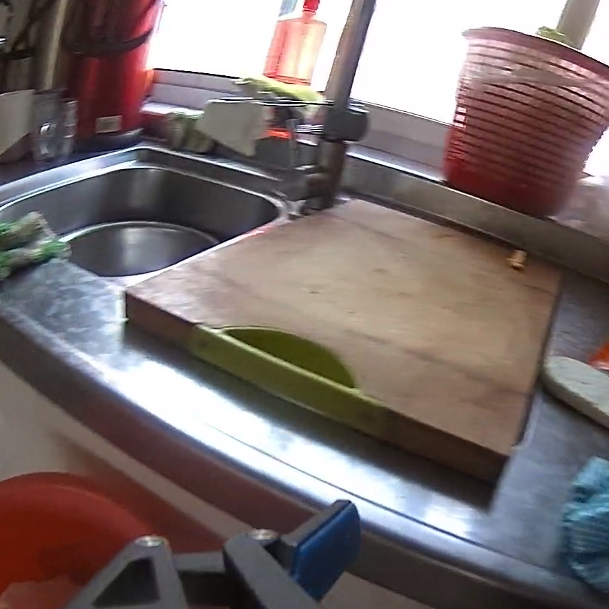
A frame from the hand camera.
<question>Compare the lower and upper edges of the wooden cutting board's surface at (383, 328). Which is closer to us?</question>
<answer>The lower edge.</answer>
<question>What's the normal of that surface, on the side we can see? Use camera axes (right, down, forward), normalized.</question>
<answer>x=0.14, y=-0.89, z=-0.44</answer>
